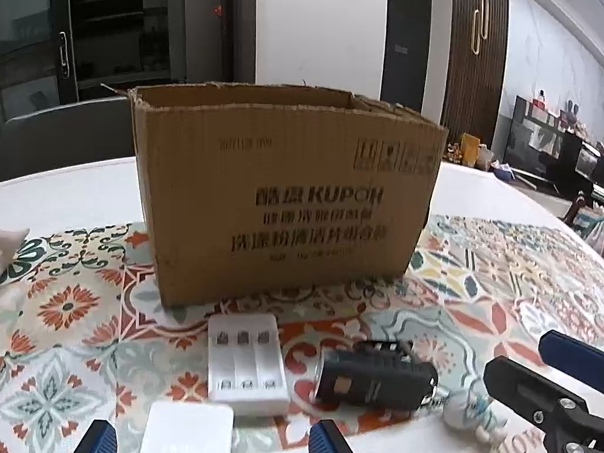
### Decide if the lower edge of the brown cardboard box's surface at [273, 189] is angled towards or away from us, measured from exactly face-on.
Away from us.

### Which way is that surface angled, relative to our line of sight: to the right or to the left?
To the right.

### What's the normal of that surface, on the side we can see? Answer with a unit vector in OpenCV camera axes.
(0.41, 0.48, -0.77)

